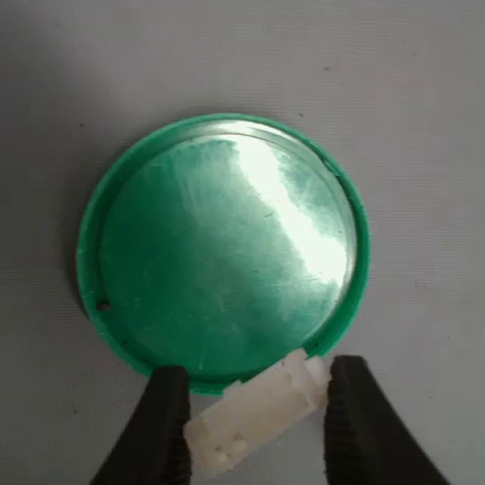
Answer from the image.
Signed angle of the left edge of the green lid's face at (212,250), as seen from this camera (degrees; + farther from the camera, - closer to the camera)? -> -7
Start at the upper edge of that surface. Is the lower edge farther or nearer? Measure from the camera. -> Farther.
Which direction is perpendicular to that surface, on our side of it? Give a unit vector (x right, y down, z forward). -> (0.16, 0.22, -0.96)
